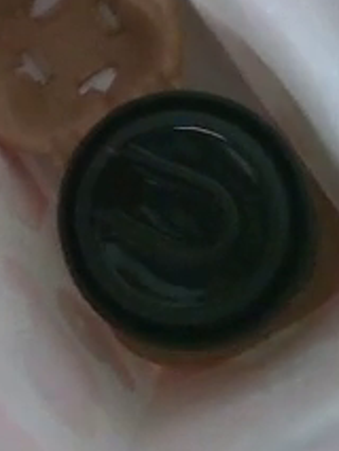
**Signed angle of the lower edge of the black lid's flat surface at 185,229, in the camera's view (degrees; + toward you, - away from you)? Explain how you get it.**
Normal (right, down, forward): [-0.05, 0.03, -1.00]
Result: -2

